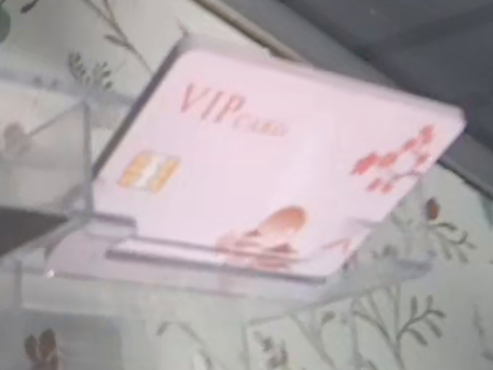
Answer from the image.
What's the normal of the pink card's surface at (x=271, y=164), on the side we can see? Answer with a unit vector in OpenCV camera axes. x=0.57, y=0.62, z=-0.54
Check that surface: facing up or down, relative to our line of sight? Down.
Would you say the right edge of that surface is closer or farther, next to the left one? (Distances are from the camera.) Farther.
